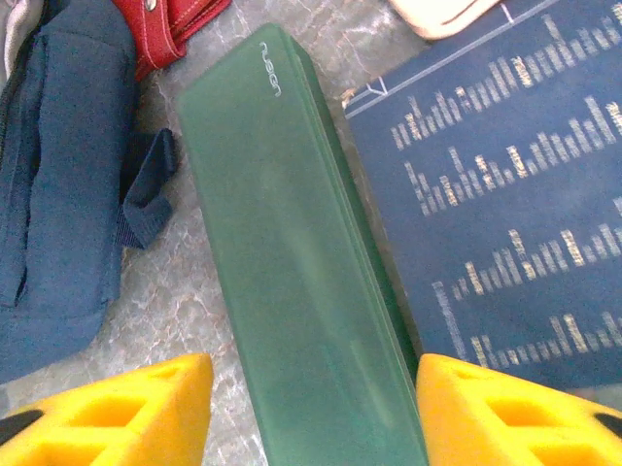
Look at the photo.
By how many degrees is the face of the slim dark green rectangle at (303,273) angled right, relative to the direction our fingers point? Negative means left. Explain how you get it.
Normal (right, down, forward): (-0.50, -0.02, -0.87)
Fingers: (0.01, -0.44, 0.90)
Result: -32
